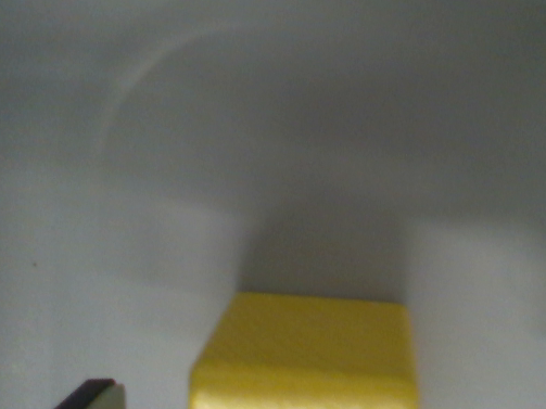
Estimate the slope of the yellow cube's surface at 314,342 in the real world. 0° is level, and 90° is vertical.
88°
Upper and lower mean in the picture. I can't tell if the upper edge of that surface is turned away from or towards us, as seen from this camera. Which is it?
away
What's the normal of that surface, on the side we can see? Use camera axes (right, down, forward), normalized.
x=0.05, y=-0.98, z=-0.20
